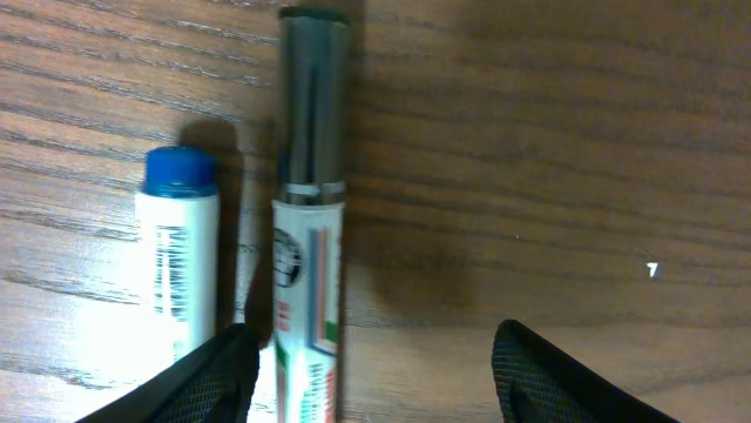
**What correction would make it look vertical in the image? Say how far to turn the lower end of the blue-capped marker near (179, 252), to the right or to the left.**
Turn it left by 3 degrees

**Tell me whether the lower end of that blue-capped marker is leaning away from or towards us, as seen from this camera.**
Away

